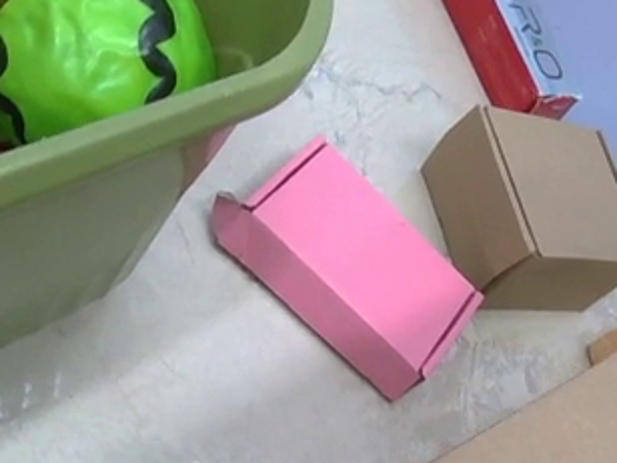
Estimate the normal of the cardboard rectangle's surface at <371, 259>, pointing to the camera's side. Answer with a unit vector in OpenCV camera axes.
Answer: x=0.47, y=-0.54, z=-0.70
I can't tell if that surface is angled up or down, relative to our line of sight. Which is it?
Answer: up
